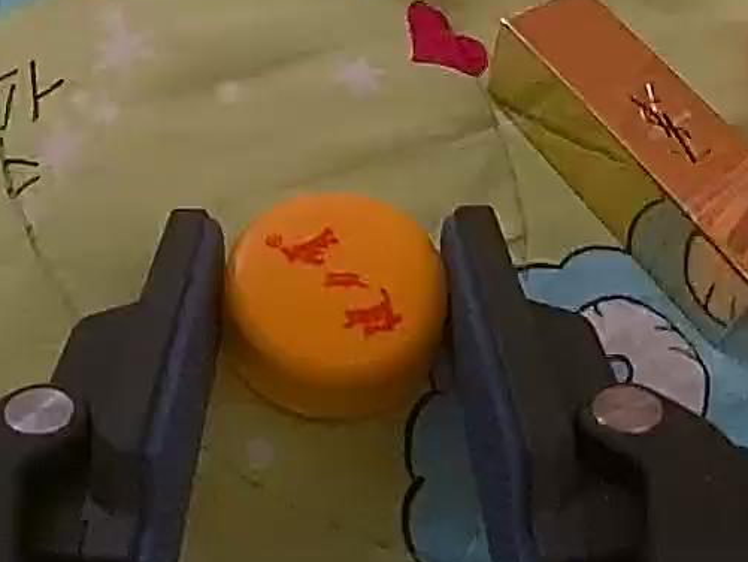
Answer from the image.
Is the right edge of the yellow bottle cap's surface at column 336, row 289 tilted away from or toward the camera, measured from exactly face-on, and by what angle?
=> 1 degree away from the camera.
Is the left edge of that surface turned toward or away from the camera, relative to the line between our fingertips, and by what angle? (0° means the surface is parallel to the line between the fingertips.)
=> 0 degrees.
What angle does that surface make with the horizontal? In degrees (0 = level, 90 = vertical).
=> 3 degrees.
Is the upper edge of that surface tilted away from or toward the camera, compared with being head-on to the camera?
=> Away from the camera.
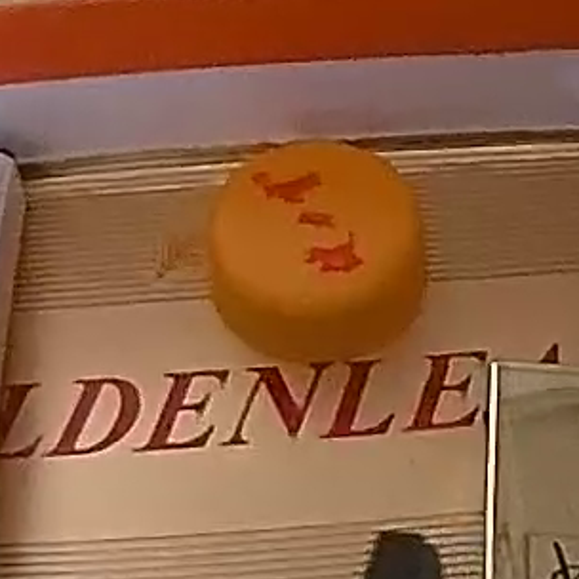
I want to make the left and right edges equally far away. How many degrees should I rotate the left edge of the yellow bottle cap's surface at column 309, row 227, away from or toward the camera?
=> Turn it 4 degrees toward the camera.
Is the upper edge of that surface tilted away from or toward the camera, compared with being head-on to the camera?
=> Away from the camera.
